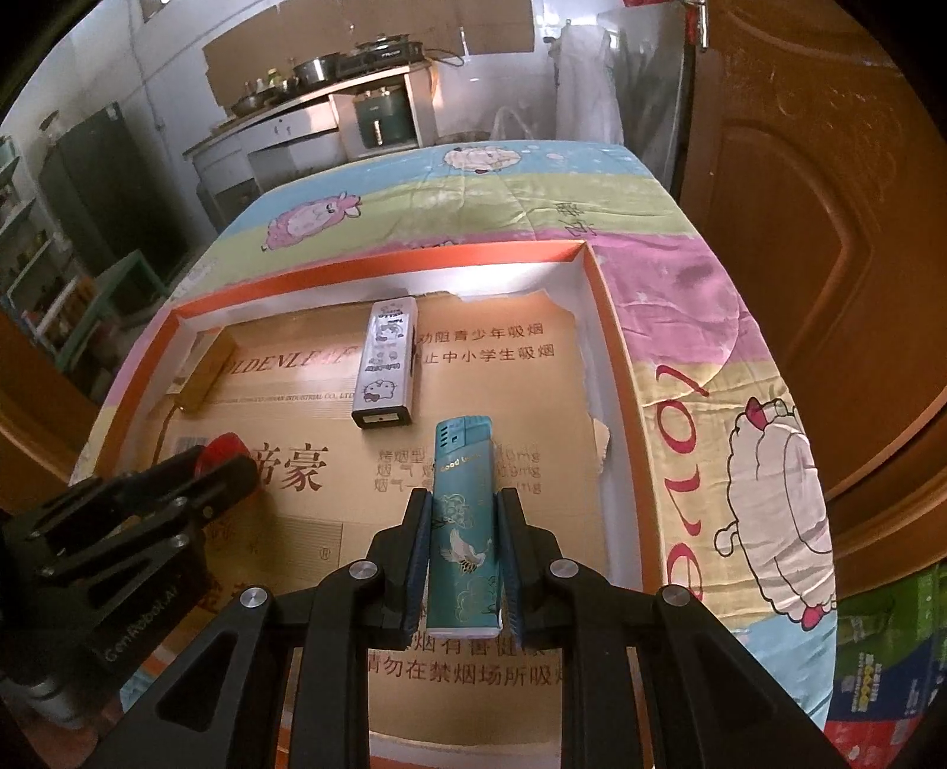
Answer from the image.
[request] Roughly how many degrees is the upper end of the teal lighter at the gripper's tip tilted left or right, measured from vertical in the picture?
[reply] 1° right
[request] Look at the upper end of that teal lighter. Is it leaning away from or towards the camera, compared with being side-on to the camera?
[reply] away
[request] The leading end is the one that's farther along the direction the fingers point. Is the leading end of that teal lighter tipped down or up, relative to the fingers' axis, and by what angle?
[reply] 33° up
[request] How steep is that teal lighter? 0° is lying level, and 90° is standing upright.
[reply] 9°
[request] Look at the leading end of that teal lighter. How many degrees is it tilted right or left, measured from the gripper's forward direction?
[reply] 1° right
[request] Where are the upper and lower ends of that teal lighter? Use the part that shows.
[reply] (466,415) and (461,638)
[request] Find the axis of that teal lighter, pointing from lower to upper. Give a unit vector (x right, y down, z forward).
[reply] [0.00, -0.70, 0.72]
